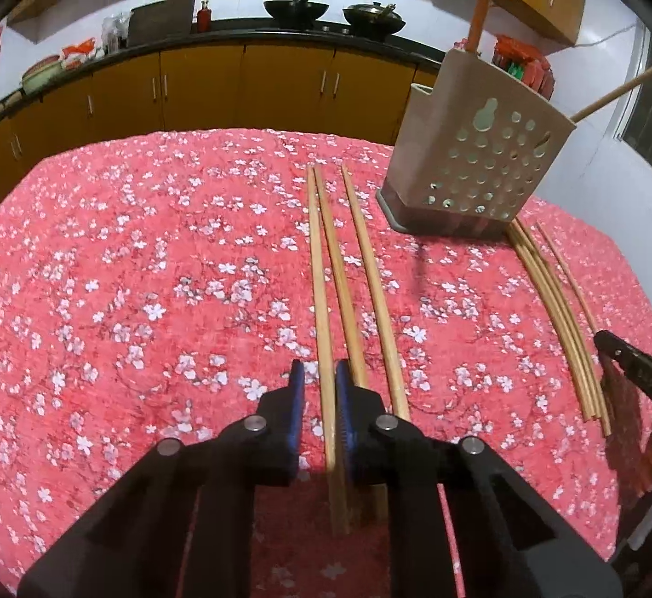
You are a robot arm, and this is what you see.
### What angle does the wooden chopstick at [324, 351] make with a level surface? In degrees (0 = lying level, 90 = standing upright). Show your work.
Ends: lower [339, 534]; upper [309, 165]
Axis, upper to lower (right, down, forward): x=0.08, y=0.81, z=-0.58
Up: x=0.17, y=-0.58, z=-0.80
Result: 0 degrees.

